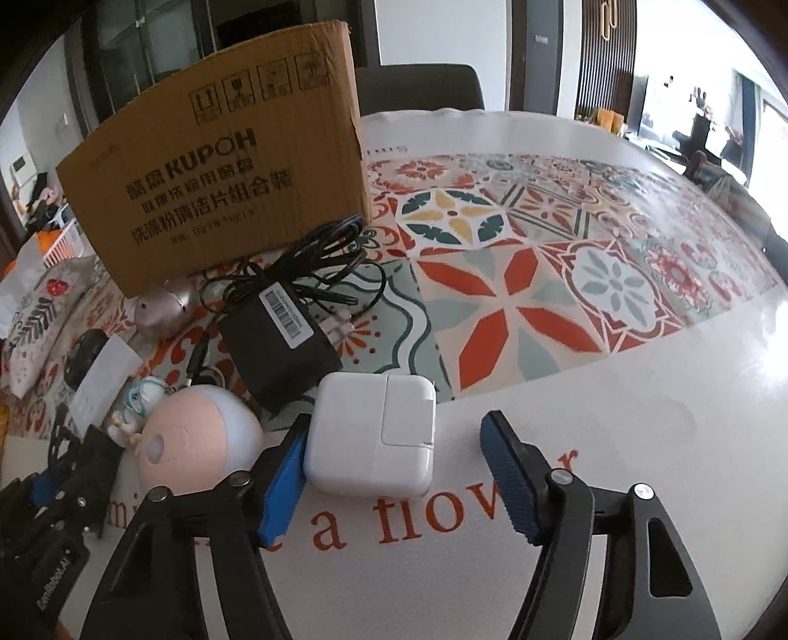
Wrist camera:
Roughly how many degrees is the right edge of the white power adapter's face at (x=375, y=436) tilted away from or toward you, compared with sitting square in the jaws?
3 degrees toward me.
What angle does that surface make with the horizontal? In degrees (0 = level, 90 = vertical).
5 degrees.
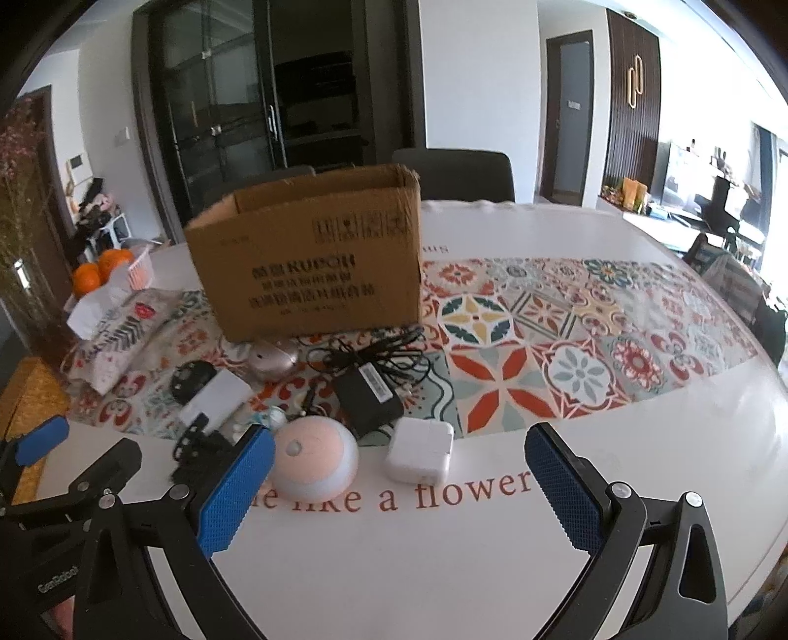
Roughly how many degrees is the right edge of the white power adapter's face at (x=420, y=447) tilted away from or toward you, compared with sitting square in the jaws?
3 degrees toward me.
